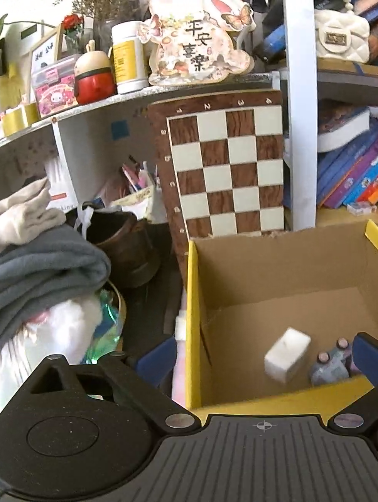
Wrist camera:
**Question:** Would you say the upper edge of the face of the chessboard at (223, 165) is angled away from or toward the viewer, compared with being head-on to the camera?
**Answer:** Toward the viewer.

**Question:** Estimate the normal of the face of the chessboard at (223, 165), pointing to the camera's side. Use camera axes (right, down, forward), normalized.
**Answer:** x=-0.05, y=0.55, z=-0.84

